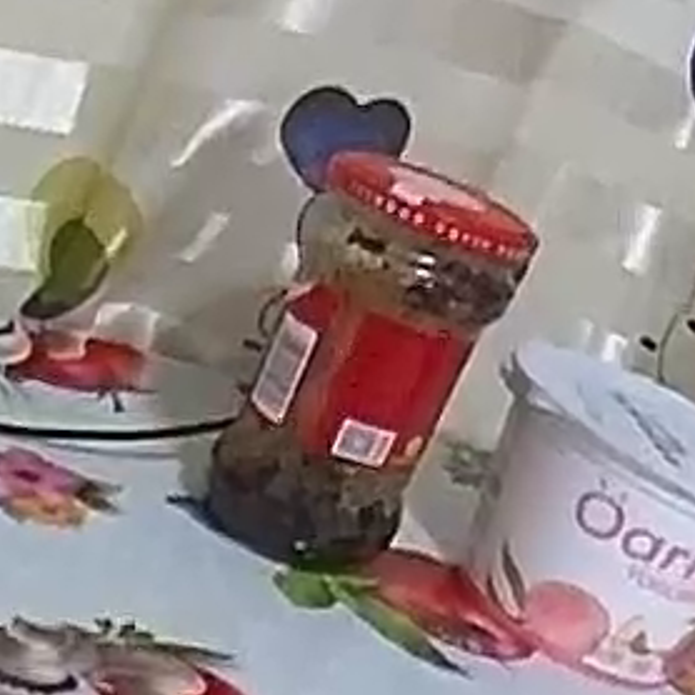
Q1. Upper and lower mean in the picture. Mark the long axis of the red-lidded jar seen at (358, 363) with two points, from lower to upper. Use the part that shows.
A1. (279, 557) and (437, 171)

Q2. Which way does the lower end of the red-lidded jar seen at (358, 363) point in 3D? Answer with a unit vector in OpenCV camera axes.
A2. (-0.35, 0.89, 0.28)

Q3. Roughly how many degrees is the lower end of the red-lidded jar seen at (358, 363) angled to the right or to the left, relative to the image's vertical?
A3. Left by 22 degrees

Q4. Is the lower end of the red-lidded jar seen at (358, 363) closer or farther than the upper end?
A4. Farther

